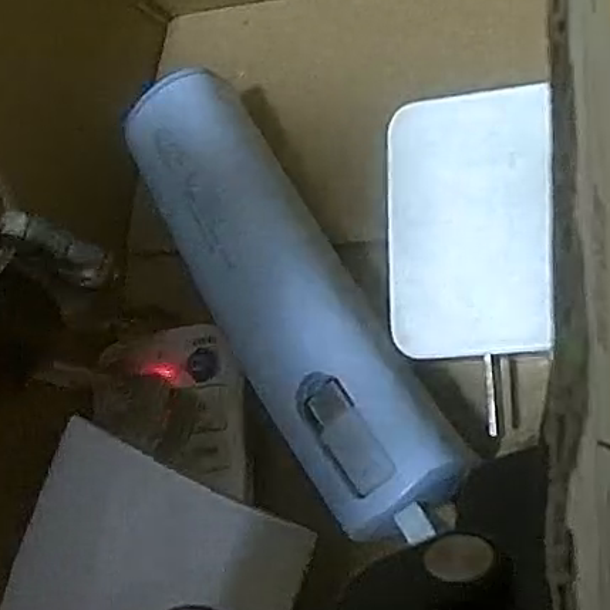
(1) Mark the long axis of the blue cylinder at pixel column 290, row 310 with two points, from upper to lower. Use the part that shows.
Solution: column 159, row 79 and column 439, row 531
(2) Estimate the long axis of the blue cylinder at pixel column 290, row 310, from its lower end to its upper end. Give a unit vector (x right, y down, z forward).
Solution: x=-0.49, y=-0.77, z=0.42
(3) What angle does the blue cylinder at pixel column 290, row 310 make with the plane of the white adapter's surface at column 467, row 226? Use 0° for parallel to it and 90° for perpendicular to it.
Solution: 1°
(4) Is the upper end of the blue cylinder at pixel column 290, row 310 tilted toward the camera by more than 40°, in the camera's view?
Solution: no
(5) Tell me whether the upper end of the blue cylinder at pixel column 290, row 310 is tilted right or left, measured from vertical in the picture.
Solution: left
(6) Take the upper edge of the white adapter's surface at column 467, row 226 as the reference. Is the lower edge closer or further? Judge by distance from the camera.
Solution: closer
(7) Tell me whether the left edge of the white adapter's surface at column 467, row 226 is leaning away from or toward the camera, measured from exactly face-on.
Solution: away from the camera
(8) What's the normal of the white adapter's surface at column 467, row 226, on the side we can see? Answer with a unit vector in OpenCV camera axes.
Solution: x=-0.51, y=-0.12, z=-0.85
